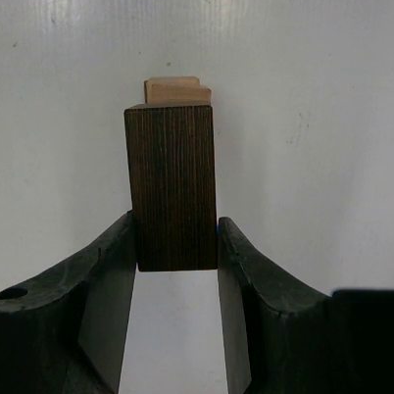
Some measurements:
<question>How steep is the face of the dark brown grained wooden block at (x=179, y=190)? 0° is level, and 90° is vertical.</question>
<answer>4 degrees</answer>
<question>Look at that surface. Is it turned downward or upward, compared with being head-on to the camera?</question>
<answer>down</answer>
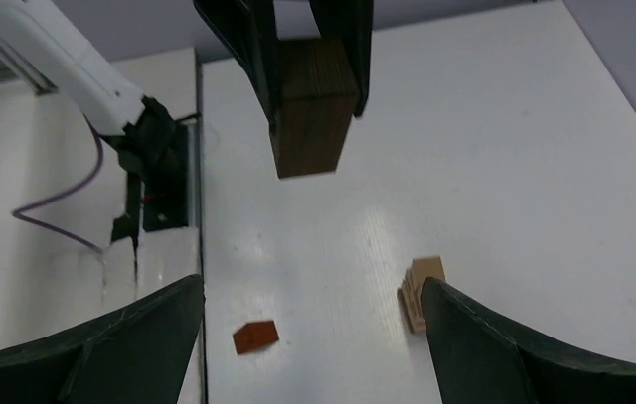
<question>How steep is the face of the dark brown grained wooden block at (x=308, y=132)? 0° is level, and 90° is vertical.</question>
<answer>83 degrees</answer>
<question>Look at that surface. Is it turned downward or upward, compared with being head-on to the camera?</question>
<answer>down</answer>
